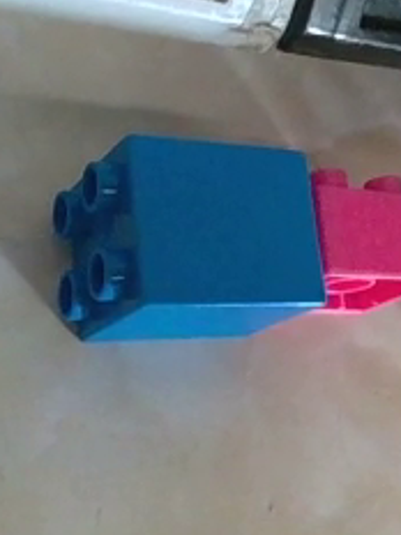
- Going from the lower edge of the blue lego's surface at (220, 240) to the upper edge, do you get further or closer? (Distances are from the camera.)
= Further
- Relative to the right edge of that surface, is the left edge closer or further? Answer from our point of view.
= Closer
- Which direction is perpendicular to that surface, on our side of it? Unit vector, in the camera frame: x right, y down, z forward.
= x=0.44, y=-0.27, z=-0.86
